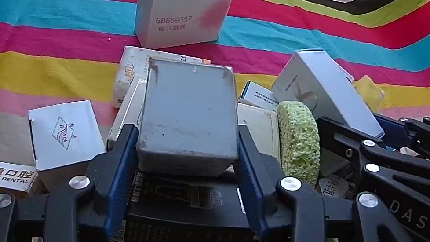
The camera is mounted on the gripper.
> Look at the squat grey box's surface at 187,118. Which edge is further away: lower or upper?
upper
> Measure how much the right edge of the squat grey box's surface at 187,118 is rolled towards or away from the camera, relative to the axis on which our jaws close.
away by 4 degrees
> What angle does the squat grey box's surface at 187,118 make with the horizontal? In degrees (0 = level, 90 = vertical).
16 degrees
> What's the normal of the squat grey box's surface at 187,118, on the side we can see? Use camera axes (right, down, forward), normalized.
(0.19, -0.37, -0.91)
